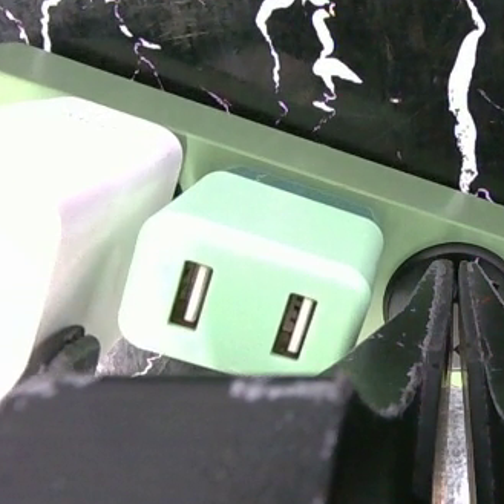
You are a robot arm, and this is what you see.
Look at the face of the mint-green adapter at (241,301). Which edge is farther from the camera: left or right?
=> left
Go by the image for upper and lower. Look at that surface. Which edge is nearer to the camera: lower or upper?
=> upper
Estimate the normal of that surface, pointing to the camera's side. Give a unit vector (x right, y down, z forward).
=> (-0.22, 0.32, -0.92)
